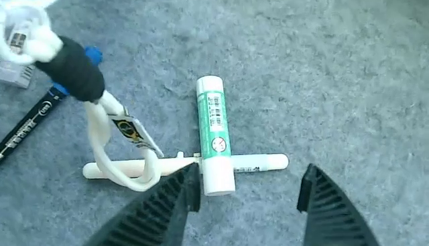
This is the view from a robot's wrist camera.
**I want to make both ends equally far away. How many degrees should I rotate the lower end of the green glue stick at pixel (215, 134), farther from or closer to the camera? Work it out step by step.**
Ends: lower (219, 195); upper (210, 75)
Axis, upper to lower (right, down, forward): [0.08, 0.96, -0.27]
Result: Turn it farther from the camera by 14 degrees

